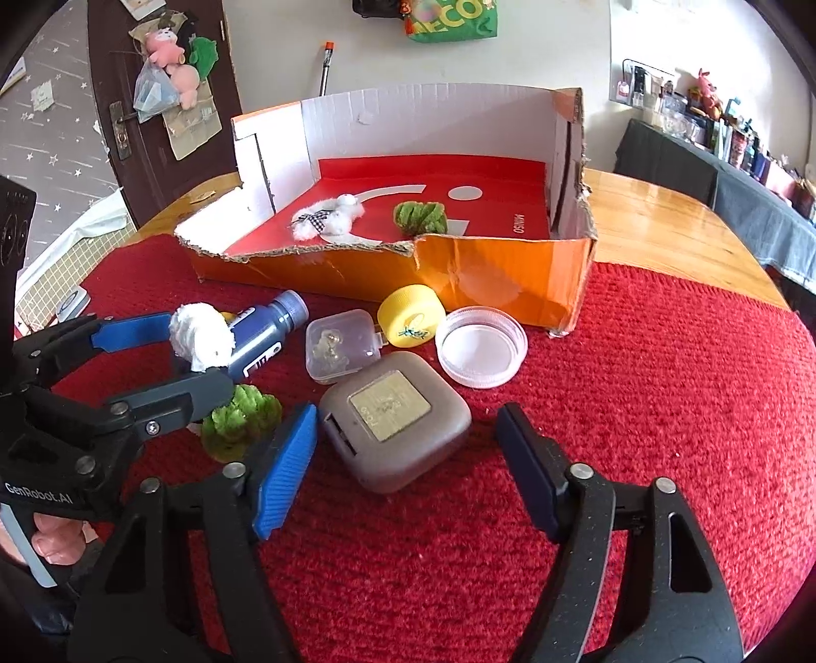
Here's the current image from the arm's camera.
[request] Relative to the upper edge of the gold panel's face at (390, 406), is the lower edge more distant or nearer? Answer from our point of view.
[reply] Nearer
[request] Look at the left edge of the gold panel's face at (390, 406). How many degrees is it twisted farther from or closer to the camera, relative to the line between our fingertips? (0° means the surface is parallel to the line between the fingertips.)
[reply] Farther by 6 deg
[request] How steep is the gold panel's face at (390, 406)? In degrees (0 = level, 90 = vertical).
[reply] 1 deg
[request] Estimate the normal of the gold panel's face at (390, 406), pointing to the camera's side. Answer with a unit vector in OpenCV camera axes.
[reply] [-0.09, -0.70, -0.71]
